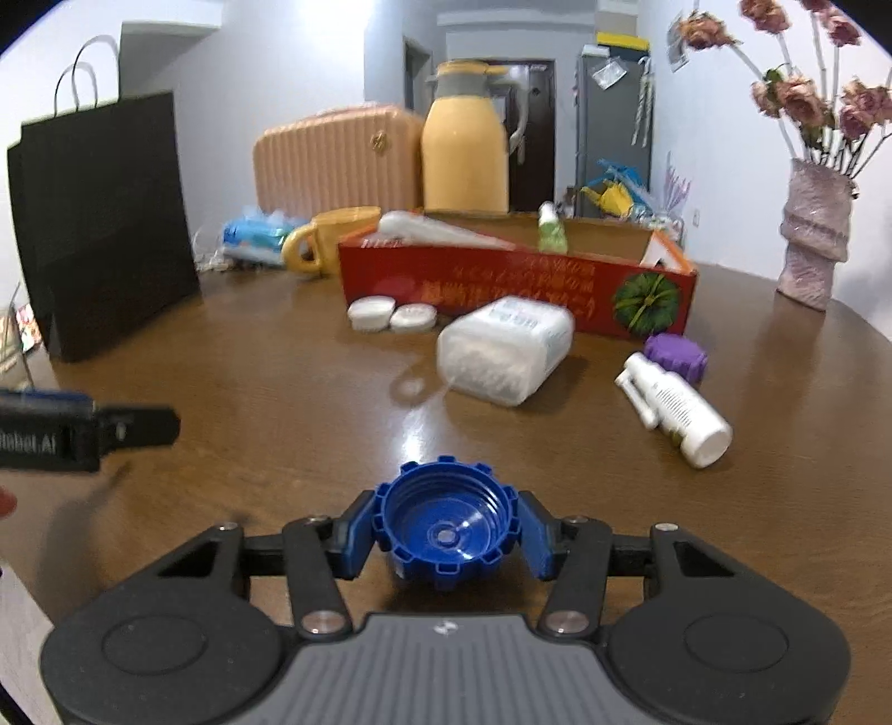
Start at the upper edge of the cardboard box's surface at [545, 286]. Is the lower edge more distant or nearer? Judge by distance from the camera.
more distant

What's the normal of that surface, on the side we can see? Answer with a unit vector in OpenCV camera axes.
x=-0.31, y=0.49, z=-0.81

